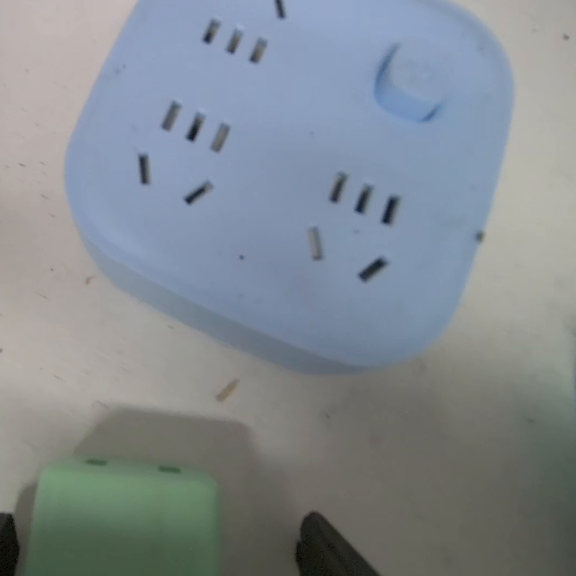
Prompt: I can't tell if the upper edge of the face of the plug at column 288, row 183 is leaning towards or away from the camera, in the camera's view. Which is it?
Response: away

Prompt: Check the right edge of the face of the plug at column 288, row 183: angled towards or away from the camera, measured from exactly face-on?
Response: away

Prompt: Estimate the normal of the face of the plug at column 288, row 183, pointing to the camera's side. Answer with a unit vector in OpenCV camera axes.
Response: [0.32, -0.24, -0.91]

